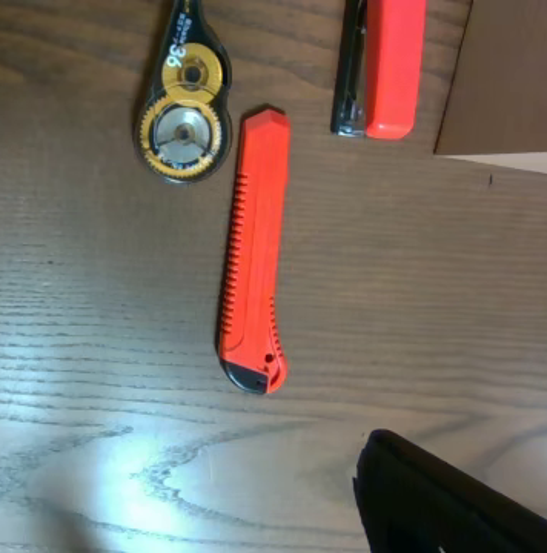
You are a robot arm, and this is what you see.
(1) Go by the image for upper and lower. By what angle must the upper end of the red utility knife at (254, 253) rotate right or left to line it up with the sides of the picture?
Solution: turn it left by 4°
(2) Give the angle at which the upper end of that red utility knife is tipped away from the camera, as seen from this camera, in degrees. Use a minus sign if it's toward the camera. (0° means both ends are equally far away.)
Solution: -6
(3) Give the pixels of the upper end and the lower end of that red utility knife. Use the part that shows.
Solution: (264, 109) and (244, 391)
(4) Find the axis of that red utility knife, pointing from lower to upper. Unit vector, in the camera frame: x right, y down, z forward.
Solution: [0.07, -0.99, -0.14]
